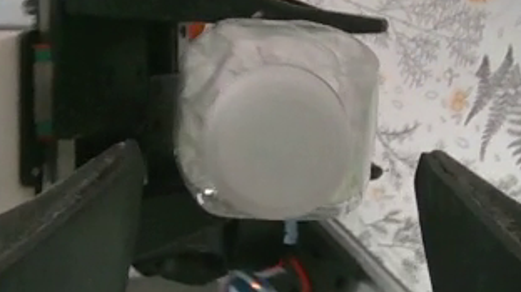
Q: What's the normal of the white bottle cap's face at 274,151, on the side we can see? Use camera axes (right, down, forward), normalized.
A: [-0.05, 0.20, -0.98]
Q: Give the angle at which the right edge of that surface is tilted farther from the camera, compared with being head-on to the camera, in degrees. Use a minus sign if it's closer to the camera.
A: -2
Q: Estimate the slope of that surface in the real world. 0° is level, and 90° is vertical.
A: 53°.
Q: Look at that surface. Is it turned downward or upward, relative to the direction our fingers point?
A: Up.
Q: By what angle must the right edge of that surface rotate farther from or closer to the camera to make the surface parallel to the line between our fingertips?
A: Turn it farther from the camera by 1°.
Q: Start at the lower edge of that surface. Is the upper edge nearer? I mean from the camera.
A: Yes.
